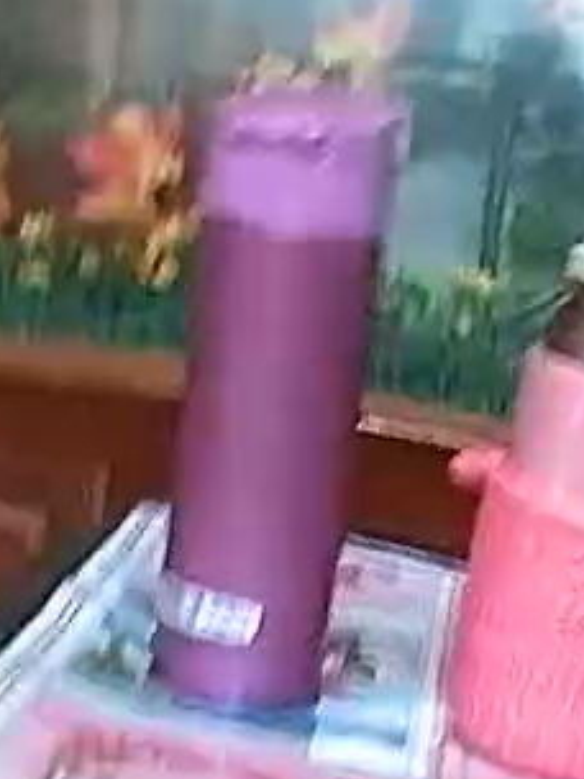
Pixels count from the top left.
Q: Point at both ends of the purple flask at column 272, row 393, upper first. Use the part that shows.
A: column 305, row 82 and column 231, row 707
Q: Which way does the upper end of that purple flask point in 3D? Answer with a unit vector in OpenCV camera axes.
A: (0.14, -0.98, -0.14)
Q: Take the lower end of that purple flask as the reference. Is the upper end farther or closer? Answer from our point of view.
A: Closer
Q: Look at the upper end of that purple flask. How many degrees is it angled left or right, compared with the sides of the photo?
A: 7° right
